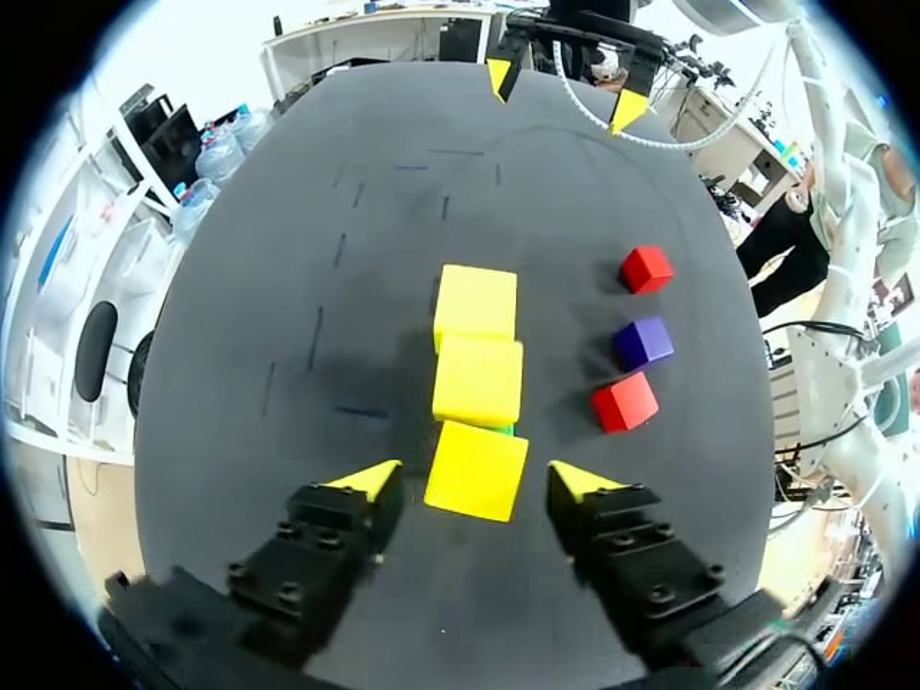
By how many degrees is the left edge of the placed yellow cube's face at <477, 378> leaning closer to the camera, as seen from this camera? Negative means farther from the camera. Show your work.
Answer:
Normal (right, down, forward): x=0.07, y=-0.33, z=-0.94
Result: 7
